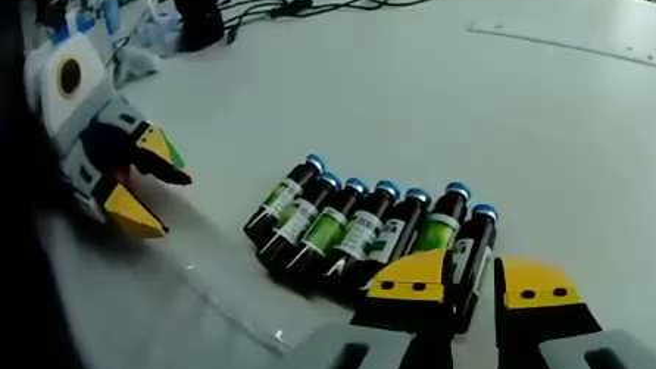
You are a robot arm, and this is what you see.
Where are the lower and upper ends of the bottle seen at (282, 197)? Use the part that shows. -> (248, 238) and (318, 156)
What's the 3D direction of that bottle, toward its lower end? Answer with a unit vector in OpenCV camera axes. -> x=-0.57, y=0.68, z=-0.46
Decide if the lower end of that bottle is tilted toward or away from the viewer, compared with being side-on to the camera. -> Toward
